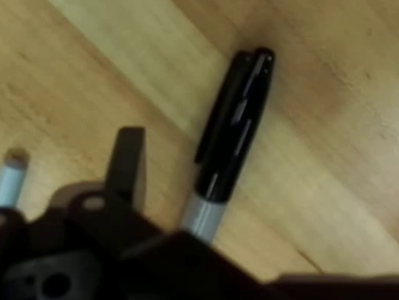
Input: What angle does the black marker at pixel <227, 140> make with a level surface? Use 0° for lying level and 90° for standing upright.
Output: 3 degrees
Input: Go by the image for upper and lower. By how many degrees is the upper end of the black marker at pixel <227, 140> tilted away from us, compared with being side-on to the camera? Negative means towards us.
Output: -11
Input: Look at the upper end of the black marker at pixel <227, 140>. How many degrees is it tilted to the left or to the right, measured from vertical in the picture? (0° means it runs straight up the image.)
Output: right by 18 degrees
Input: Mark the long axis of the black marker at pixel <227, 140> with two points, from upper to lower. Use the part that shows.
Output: <259, 45> and <195, 237>
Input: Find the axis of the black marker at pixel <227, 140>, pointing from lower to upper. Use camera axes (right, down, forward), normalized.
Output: (0.30, -0.93, -0.21)
